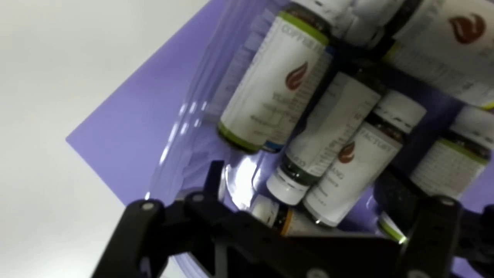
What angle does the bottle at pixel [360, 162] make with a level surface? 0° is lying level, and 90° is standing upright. 1°
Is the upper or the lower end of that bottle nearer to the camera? Upper
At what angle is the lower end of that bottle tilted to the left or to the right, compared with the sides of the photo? 39° left
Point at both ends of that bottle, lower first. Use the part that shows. [314, 220] and [411, 99]
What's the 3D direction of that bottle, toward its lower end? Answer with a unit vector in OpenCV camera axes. (-0.50, 0.81, 0.31)
